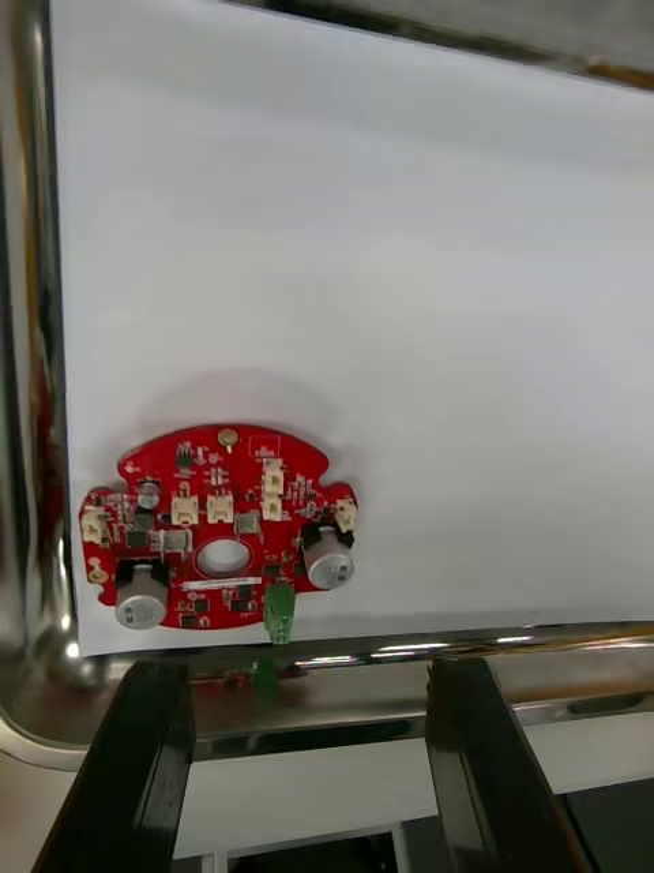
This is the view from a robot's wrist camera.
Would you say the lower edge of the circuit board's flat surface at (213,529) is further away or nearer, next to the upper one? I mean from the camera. further away
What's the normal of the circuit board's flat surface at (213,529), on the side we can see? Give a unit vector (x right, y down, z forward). [0.23, 0.52, -0.82]
